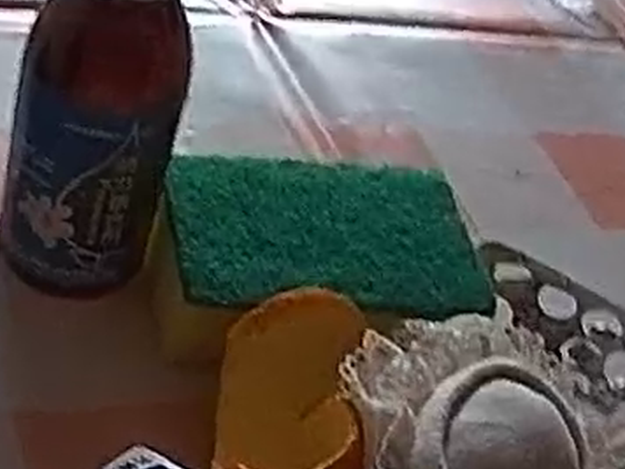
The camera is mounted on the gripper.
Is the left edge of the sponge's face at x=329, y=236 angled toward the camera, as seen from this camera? Yes
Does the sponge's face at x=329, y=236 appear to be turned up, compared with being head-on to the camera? Yes
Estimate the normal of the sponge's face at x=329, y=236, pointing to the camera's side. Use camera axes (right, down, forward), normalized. x=0.27, y=-0.73, z=-0.63
